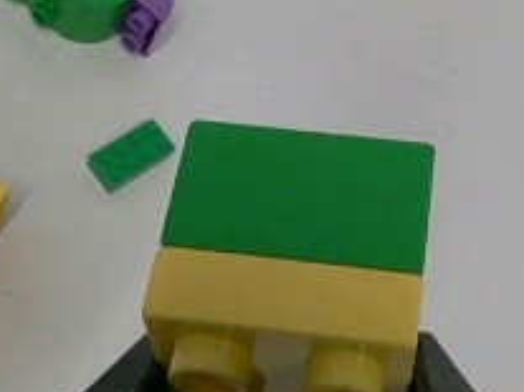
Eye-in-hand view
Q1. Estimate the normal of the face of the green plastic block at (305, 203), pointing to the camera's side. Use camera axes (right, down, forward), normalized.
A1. [-0.07, -0.57, -0.82]

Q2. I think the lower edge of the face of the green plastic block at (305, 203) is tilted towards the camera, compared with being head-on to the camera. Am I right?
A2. yes

